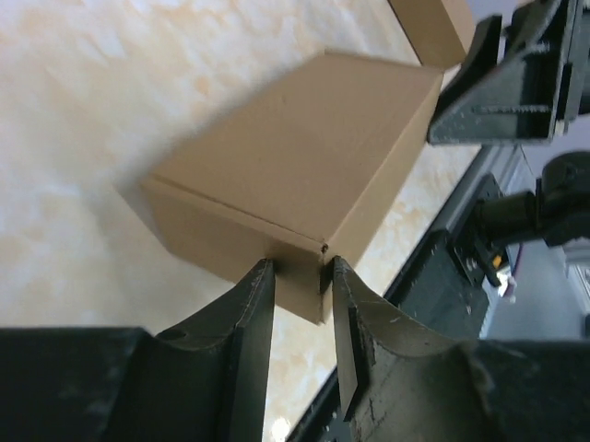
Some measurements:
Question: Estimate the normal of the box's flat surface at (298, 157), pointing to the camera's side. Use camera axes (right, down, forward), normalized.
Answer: [-0.02, -0.72, -0.69]

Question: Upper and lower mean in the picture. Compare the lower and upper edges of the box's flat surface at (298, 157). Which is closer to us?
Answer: lower

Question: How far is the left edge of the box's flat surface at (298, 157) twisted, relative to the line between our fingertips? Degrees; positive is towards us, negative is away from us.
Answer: 0

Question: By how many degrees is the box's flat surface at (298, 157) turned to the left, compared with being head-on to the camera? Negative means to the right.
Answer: 1

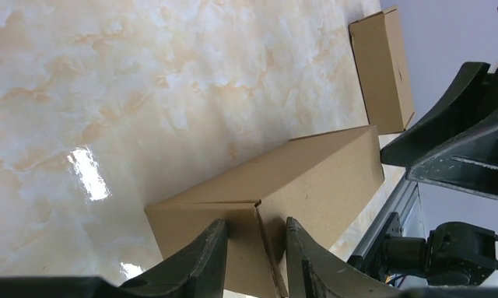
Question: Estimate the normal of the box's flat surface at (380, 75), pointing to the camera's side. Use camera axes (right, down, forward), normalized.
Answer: [-0.50, 0.38, -0.78]

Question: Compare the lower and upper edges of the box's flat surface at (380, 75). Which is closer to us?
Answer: upper

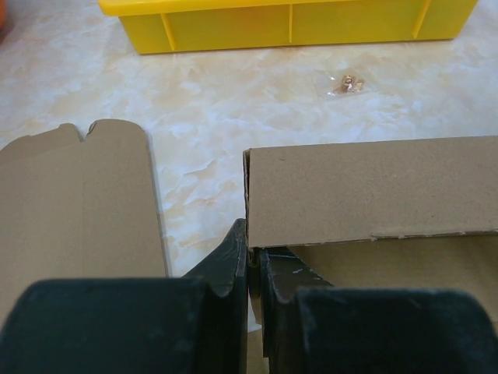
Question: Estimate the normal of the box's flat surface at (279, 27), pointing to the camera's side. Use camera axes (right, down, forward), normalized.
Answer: [-0.03, 0.92, -0.39]

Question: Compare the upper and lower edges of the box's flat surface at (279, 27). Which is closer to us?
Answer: upper

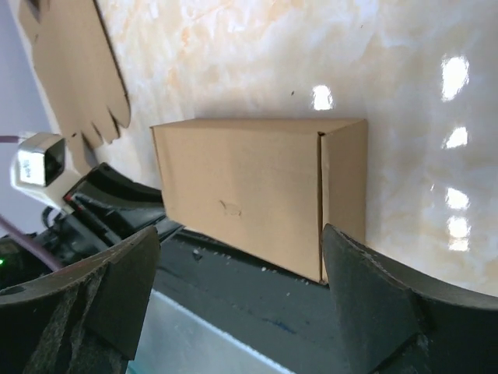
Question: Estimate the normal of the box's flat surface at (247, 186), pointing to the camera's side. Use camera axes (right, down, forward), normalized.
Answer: [-0.70, 0.27, -0.66]

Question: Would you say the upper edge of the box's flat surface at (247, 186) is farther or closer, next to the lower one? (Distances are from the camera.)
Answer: closer

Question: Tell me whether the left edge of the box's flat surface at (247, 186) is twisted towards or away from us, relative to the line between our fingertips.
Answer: away

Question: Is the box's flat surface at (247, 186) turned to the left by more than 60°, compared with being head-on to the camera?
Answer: no

